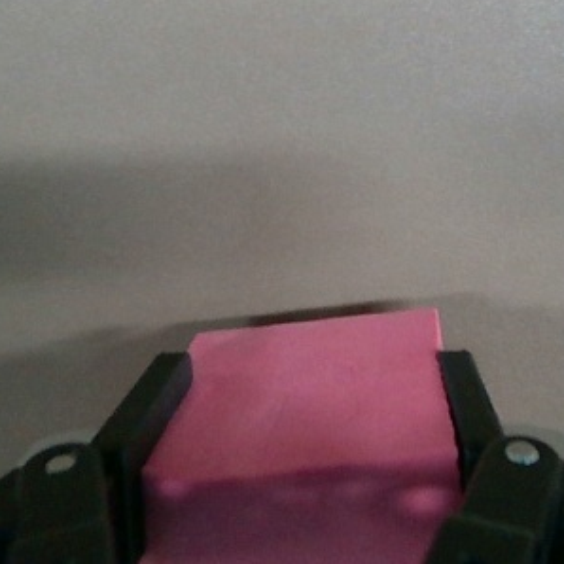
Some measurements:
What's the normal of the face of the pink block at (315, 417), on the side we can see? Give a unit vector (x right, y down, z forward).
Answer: x=-0.14, y=-0.91, z=-0.38
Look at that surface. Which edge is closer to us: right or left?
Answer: Right.
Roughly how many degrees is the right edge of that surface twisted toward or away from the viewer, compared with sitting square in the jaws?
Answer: 6 deg toward.
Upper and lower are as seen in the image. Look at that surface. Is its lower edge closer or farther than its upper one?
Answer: Closer.
